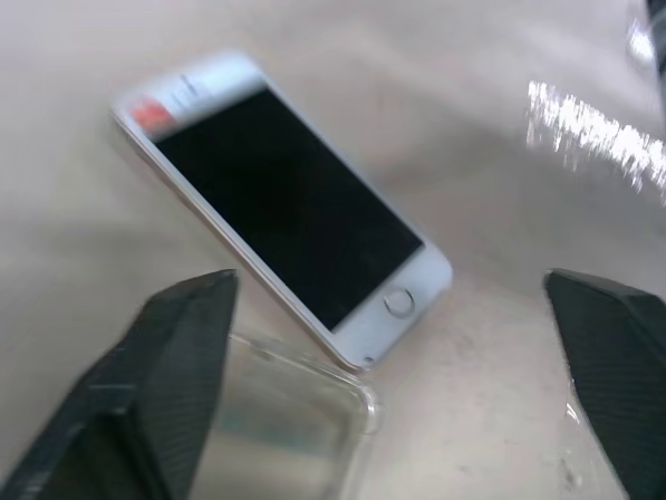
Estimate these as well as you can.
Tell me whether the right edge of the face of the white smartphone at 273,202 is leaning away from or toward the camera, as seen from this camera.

Away

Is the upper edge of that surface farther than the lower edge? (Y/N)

Y

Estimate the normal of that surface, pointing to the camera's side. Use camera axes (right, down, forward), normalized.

x=0.23, y=-0.45, z=-0.86

